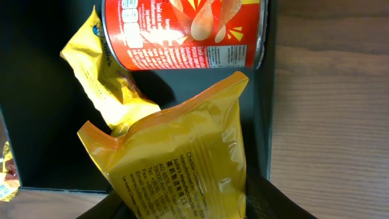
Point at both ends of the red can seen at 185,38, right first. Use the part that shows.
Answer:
264,38 and 105,39
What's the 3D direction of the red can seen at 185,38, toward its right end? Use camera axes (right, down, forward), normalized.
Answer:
(0.99, 0.05, -0.14)
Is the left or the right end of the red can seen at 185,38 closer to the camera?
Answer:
The right end
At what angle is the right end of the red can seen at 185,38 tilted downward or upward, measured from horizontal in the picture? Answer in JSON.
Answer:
{"direction": "none", "degrees": 0}
